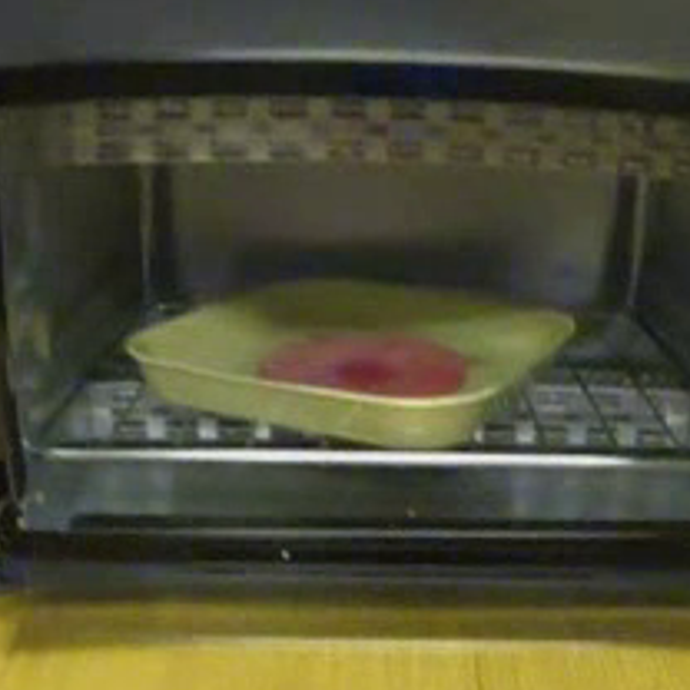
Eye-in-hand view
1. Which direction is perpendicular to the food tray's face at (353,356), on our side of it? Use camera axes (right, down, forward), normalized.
(0.03, -0.93, -0.35)
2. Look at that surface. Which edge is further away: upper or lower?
The upper edge.
